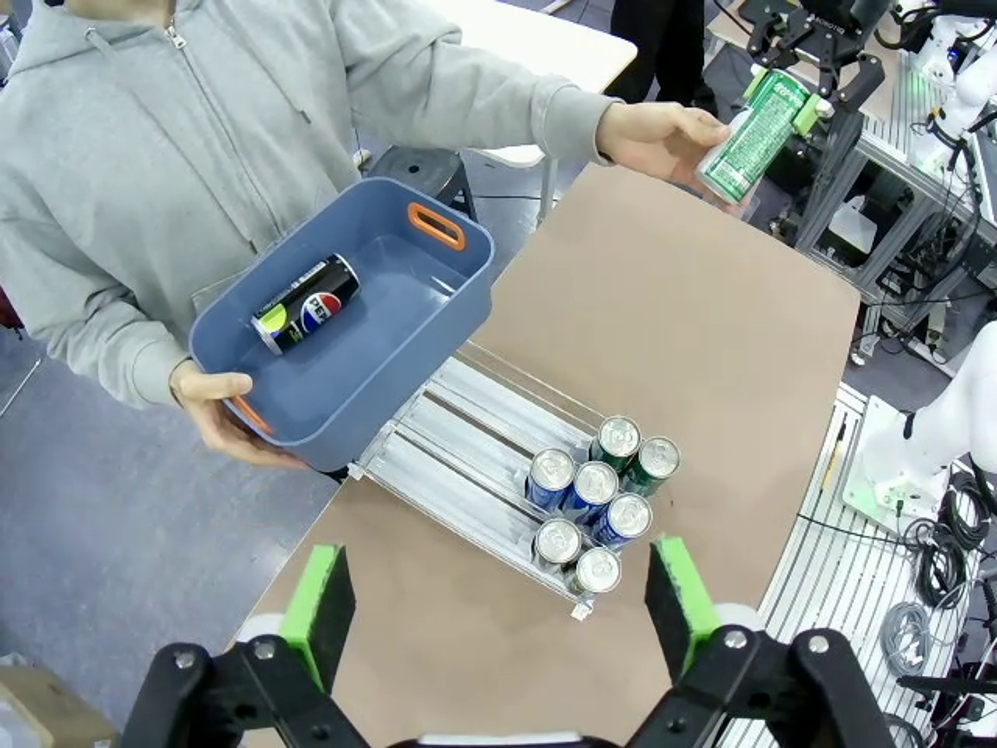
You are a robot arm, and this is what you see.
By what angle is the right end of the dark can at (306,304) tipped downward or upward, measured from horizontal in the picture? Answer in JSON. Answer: {"direction": "up", "degrees": 37}
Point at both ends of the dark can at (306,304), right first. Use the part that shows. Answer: (352,269) and (261,339)
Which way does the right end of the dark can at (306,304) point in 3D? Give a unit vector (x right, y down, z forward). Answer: (0.72, -0.62, 0.31)
